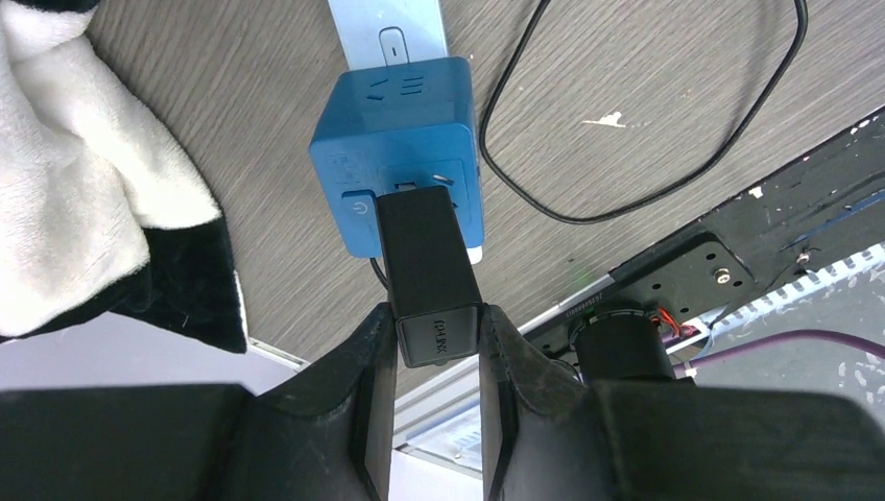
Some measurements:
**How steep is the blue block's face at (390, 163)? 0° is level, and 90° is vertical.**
2 deg.

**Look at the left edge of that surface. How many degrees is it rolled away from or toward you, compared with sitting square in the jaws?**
Away from me by 1 deg.

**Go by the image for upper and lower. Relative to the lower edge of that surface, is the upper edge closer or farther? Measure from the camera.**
Closer.

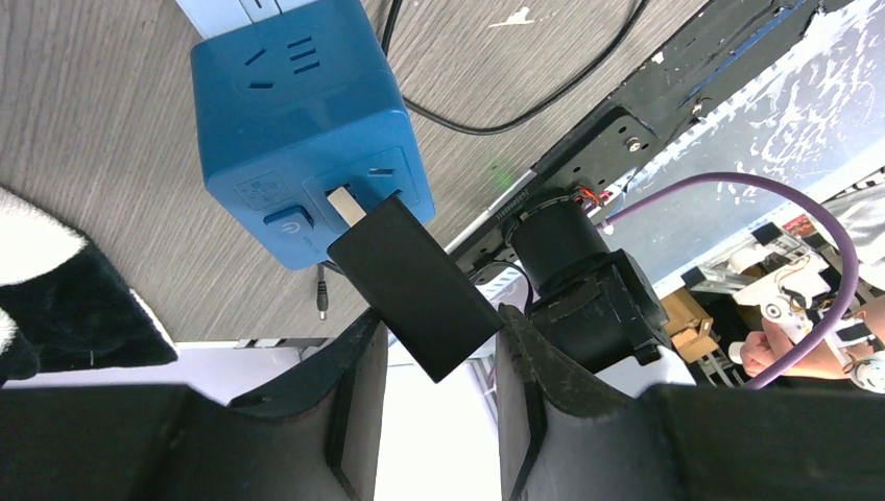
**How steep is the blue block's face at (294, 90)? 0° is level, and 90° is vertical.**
88 deg.

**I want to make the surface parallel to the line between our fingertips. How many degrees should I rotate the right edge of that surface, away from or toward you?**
Turn it away from me by 8 deg.

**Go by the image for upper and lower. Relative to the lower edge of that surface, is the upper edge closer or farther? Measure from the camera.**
Farther.

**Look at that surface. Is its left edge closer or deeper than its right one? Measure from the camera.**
Deeper.

